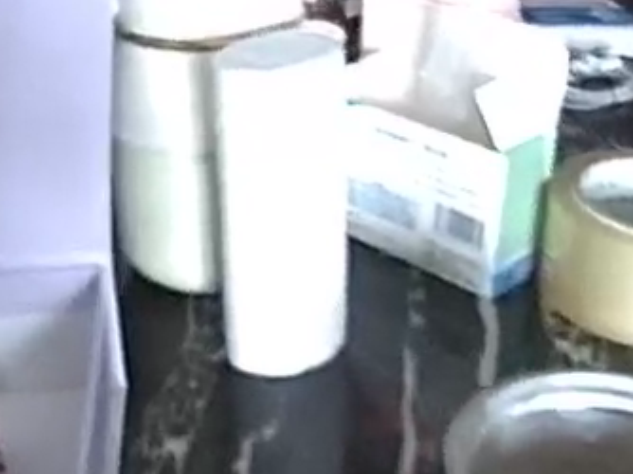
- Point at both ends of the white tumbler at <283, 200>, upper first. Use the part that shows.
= <278, 26> and <289, 376>
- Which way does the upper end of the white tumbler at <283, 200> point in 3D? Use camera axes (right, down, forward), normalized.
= x=-0.01, y=-0.88, z=-0.48
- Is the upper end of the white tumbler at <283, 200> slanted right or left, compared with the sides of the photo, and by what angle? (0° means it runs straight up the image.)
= 2 deg left.
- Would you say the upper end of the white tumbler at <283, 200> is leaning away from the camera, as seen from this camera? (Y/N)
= N
